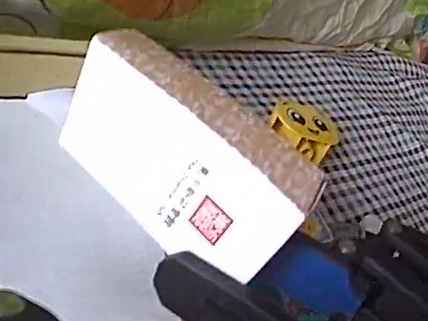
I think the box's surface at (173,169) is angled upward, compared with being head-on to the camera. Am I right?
no

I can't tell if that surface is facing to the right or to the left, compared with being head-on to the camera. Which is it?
left

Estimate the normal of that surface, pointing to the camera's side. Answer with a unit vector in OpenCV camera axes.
x=-0.39, y=0.33, z=-0.86

